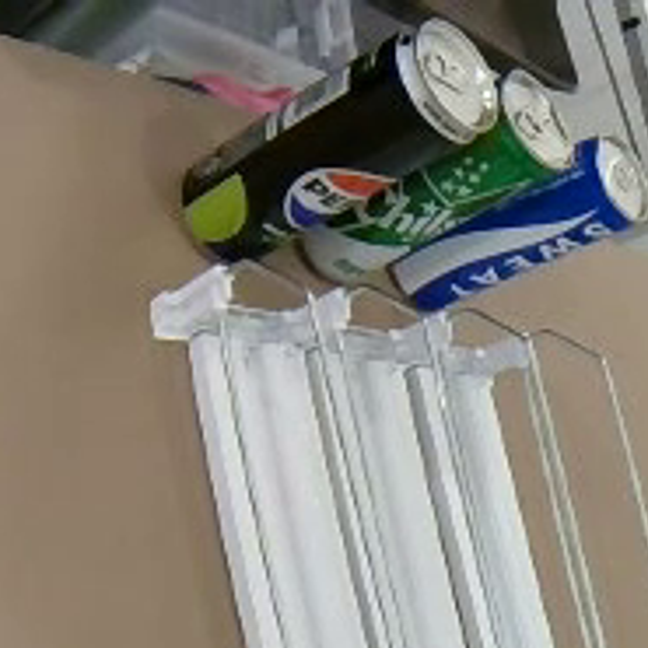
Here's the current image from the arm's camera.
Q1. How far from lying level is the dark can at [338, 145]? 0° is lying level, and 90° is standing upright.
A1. 87°

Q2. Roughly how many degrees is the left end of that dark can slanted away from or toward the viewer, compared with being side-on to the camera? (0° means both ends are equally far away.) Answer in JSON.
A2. {"direction": "away", "degrees": 30}

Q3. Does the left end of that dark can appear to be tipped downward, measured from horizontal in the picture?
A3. yes

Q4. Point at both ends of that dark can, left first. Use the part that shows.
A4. [191, 232] and [489, 66]

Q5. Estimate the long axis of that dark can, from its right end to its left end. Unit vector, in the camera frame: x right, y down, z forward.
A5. (-0.75, 0.37, 0.56)

